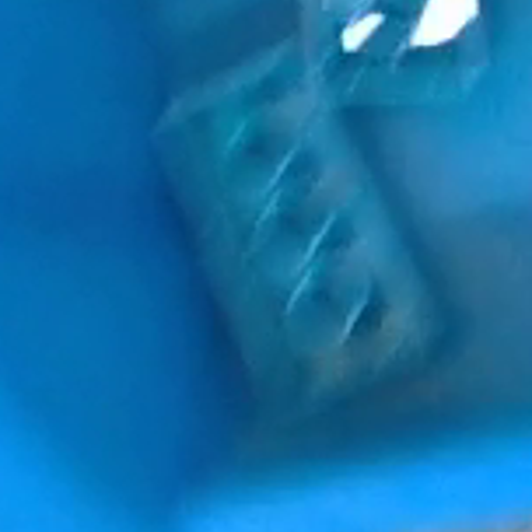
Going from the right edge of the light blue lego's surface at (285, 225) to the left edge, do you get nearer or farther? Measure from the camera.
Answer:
farther
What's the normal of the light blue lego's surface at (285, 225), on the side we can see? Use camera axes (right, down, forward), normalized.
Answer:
x=-0.19, y=0.00, z=-0.98
